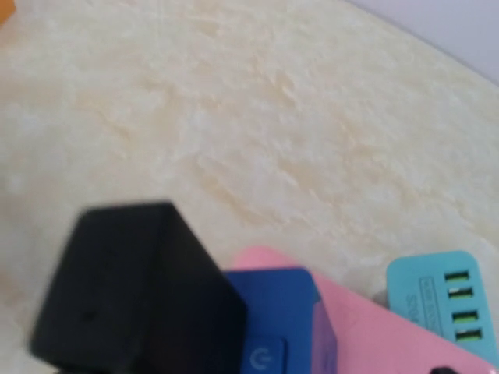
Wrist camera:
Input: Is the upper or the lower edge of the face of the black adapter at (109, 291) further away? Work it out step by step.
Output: Normal (right, down, forward): x=-0.23, y=-0.64, z=-0.74
Result: the upper edge
